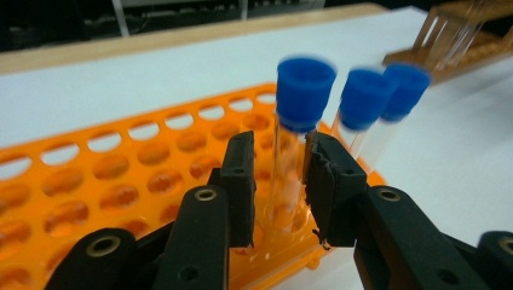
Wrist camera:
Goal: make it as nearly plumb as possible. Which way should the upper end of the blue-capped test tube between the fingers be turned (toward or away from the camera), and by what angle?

turn it 2° toward the camera

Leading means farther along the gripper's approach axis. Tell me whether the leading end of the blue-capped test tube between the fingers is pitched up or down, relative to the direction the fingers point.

down

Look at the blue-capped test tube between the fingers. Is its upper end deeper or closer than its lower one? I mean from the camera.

closer

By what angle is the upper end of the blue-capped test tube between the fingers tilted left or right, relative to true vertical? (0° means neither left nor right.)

4° left

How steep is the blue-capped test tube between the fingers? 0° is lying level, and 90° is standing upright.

86°

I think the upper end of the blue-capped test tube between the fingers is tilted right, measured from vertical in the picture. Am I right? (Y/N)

Y

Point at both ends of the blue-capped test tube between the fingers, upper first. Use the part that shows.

(308, 58) and (280, 229)

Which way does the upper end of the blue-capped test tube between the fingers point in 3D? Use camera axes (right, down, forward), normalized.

x=0.03, y=-0.74, z=-0.67

